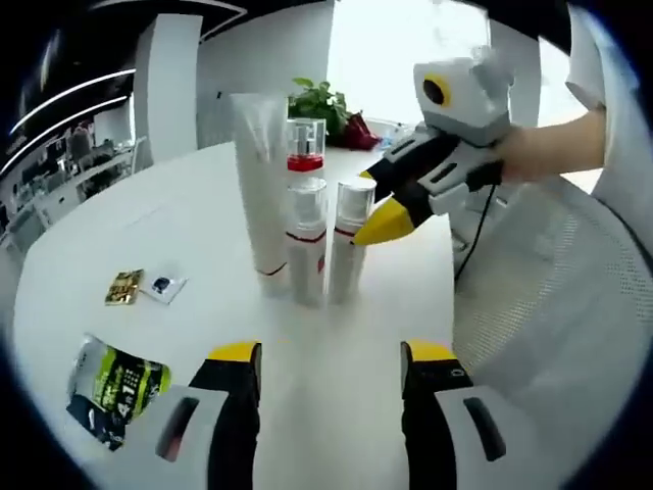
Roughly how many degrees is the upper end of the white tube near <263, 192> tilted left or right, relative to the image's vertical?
4° left

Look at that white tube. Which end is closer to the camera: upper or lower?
The upper end

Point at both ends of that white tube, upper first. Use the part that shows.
<260, 91> and <275, 294>

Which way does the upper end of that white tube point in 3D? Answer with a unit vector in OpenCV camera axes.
[0.03, -0.85, -0.52]

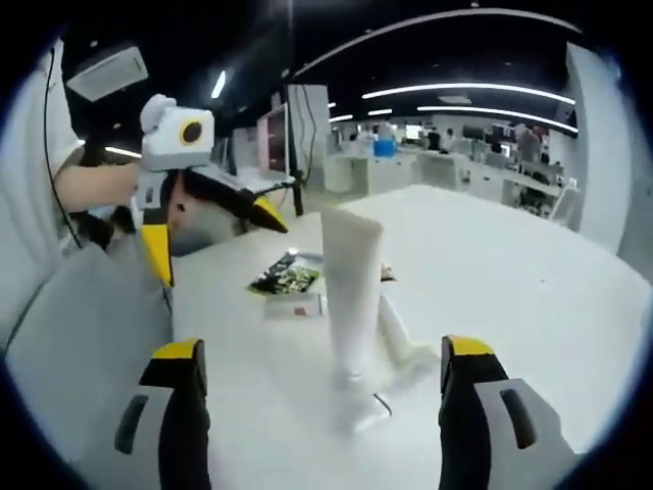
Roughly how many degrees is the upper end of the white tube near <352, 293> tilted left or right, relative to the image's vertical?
1° left

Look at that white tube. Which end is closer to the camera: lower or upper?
The upper end

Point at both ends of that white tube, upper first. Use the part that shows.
<349, 208> and <352, 378>

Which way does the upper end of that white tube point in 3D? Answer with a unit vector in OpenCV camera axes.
[-0.08, -0.92, -0.39]

